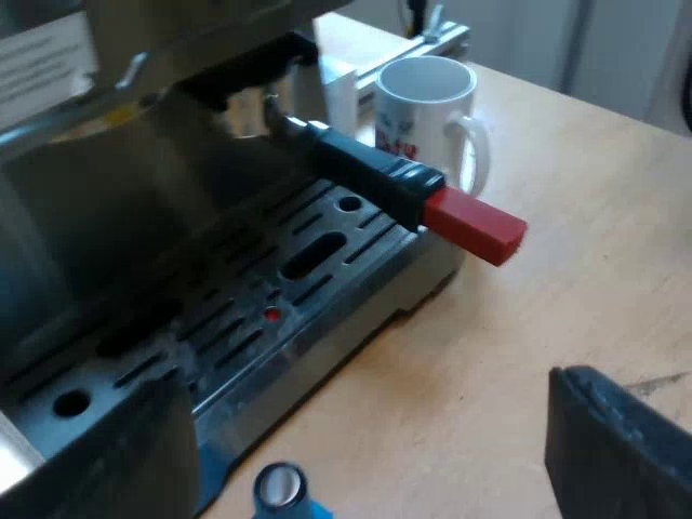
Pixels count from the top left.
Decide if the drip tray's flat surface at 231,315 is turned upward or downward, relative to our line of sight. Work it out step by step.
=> Normal (right, down, forward): [-0.01, -0.74, -0.67]
Result: up
